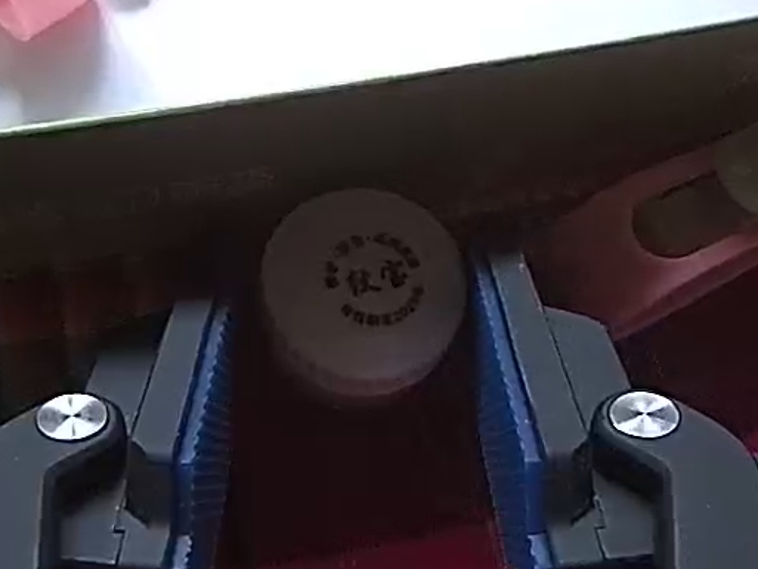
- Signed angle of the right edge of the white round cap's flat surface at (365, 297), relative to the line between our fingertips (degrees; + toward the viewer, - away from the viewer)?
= -4
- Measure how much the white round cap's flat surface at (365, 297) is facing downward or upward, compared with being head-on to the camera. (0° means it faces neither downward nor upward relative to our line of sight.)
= 17° upward.
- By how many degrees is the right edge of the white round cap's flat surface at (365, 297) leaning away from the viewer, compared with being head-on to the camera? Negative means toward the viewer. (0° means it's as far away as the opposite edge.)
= 6
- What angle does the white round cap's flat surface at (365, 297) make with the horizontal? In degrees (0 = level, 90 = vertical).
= 5°.
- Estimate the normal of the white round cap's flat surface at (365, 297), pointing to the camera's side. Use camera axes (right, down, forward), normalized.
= [0.12, -0.30, -0.95]
